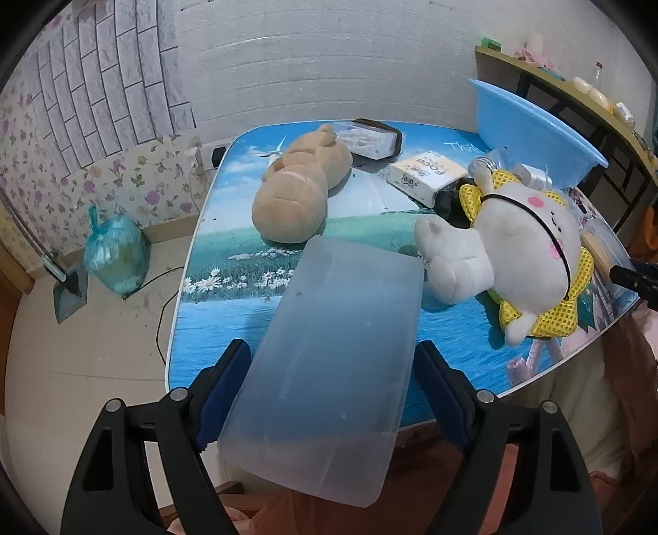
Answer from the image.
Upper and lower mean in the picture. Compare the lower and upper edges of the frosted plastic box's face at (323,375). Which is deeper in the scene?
upper
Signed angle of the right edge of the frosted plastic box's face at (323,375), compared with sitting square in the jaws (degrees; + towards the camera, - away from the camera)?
3
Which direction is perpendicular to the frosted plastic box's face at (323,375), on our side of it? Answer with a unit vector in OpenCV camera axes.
(-0.04, -0.66, -0.75)
